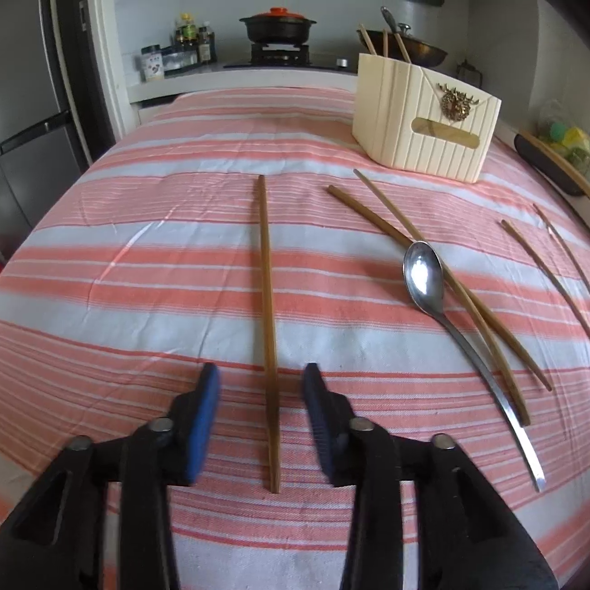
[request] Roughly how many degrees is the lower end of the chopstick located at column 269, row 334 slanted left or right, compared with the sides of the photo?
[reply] Right by 2 degrees.
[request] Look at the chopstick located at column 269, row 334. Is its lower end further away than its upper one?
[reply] No.
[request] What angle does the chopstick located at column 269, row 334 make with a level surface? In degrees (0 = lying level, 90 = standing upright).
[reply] 0 degrees.
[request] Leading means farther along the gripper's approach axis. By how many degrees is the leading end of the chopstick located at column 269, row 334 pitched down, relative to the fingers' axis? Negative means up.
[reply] -37
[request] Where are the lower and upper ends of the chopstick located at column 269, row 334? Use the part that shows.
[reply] column 275, row 493 and column 261, row 175
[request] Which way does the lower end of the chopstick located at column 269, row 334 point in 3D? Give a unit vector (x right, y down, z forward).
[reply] [0.10, 0.78, -0.61]
